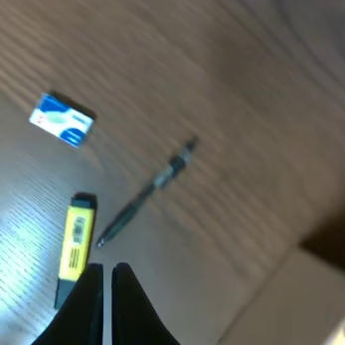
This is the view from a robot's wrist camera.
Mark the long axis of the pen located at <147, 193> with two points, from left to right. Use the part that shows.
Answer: <95, 244> and <199, 140>
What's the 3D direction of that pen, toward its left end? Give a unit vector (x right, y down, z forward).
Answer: (-0.70, 0.71, -0.03)
